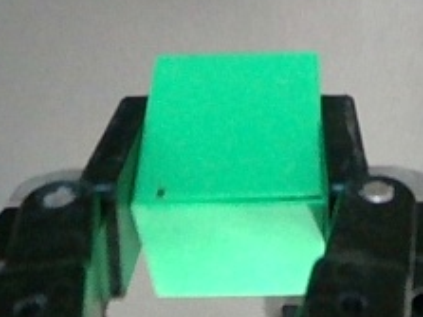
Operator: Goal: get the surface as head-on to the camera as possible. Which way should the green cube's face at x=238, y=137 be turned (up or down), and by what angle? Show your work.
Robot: Normal (right, down, forward): (-0.10, -0.59, -0.80)
Result: Turn it 38 deg down
